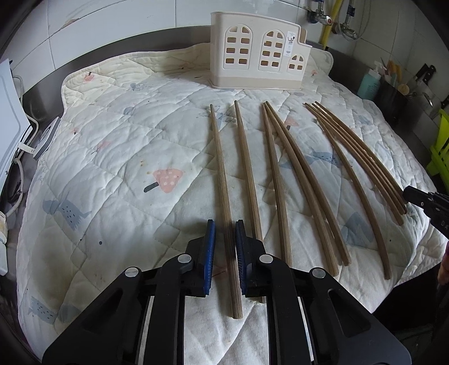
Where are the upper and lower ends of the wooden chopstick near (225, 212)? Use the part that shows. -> (213, 104) and (239, 318)
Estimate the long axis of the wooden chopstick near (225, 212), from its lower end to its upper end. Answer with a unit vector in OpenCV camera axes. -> [-0.10, -0.81, 0.58]
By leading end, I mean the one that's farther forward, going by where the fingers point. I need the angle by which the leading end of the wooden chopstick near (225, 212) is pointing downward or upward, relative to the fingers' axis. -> upward by 39 degrees
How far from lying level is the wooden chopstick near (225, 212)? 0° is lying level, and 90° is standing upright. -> 0 degrees
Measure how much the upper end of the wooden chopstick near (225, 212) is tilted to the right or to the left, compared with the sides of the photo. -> to the left by 7 degrees
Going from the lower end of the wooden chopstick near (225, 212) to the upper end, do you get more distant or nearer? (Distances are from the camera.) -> more distant
